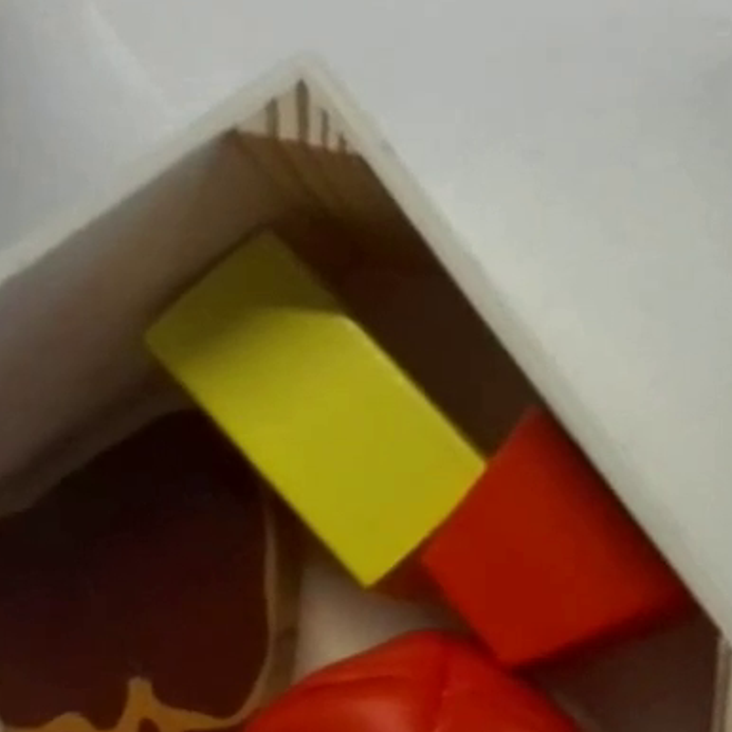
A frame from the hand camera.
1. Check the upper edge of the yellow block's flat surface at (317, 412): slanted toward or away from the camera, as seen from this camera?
away from the camera
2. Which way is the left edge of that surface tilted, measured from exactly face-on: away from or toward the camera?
away from the camera
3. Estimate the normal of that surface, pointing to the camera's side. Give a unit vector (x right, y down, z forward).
x=-0.29, y=-0.23, z=-0.93
